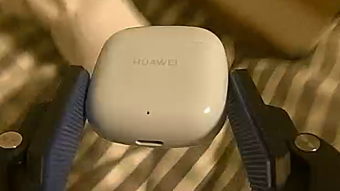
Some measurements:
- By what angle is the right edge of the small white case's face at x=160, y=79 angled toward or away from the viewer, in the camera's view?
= 4° toward
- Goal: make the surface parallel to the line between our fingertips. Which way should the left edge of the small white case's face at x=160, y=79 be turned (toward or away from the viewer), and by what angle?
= Turn it 4° toward the viewer
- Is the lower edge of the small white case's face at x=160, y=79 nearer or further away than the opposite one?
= Nearer
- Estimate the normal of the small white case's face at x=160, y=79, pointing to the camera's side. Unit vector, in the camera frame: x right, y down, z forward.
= [-0.04, -0.41, -0.91]
